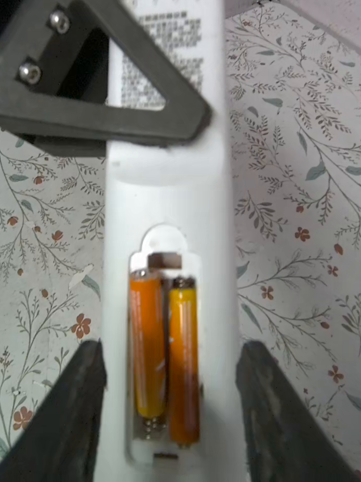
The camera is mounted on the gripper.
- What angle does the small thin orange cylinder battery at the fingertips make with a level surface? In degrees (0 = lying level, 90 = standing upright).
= 27 degrees
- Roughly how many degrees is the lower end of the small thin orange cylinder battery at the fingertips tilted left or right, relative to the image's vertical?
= 0 degrees
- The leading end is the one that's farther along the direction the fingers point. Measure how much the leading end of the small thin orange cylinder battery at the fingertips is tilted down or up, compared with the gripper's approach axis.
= Up by 50 degrees
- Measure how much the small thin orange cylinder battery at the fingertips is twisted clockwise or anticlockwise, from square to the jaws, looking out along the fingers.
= 0 degrees
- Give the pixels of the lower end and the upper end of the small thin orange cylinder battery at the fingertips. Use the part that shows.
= (184,446) and (183,277)
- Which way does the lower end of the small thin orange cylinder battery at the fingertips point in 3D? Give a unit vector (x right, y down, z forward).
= x=0.00, y=1.00, z=-0.02
